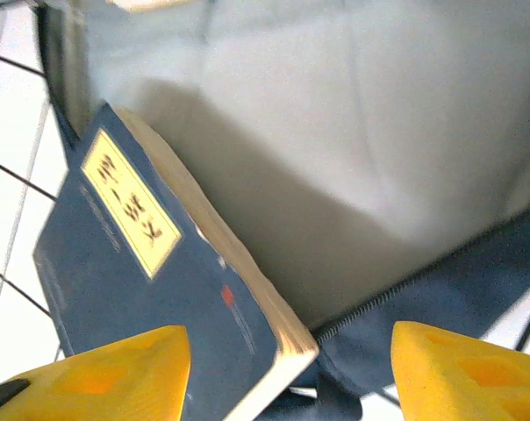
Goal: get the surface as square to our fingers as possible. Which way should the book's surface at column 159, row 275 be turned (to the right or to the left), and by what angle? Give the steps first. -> Normal (right, down, forward): x=-0.57, y=-0.04, z=-0.82
Fingers: x=0.04, y=-0.44, z=0.90
Result: Turn it 35 degrees right
